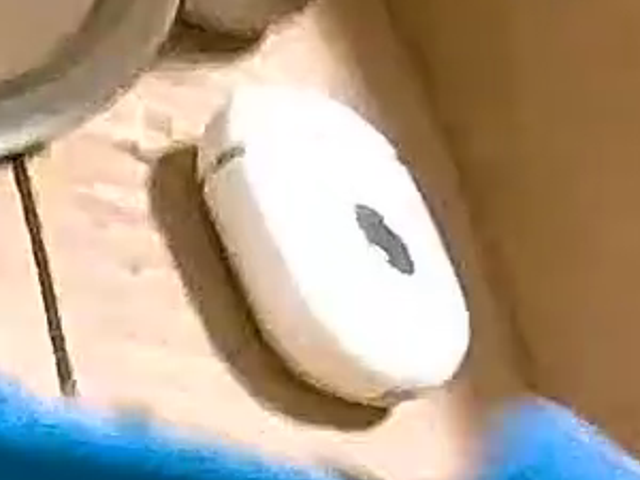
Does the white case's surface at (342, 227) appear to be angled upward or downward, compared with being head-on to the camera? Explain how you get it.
Normal (right, down, forward): (0.59, -0.47, -0.65)
Result: up
